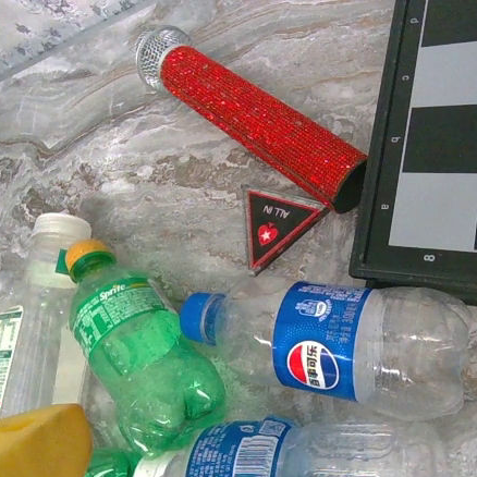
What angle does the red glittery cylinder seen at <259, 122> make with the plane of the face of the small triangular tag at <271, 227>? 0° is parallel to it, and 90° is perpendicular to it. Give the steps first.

Ends: right <364, 193>; left <138, 41>
Axis, left to right (right, down, forward): [0.62, 0.56, -0.56]
Other normal: [-0.49, -0.32, -0.81]
Result: 2 deg.

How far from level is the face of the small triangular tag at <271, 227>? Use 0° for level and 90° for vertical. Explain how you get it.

Normal (right, down, forward): [-0.49, -0.32, -0.81]
Up: [-0.49, -0.32, -0.81]
Result: 0 deg.

